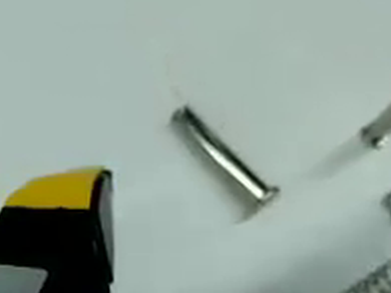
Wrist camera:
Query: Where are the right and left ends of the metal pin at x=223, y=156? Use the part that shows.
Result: x=270, y=202 and x=177, y=109
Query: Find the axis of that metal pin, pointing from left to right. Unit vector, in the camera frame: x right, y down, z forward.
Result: [0.67, 0.72, -0.17]
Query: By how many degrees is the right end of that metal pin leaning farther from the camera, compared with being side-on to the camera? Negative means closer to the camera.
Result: -7
